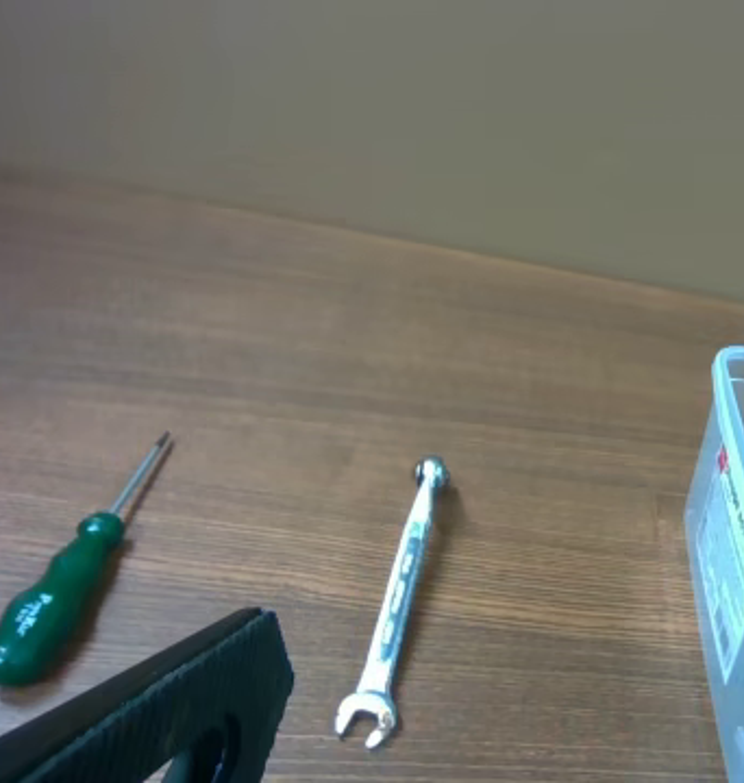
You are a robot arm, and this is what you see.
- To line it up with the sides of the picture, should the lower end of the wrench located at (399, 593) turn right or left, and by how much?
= Turn it 15 degrees right.
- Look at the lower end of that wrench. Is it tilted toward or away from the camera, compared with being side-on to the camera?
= Toward.
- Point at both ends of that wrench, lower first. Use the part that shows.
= (359, 747) and (435, 457)
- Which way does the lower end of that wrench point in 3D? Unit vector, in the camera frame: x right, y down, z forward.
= [-0.24, 0.62, -0.75]
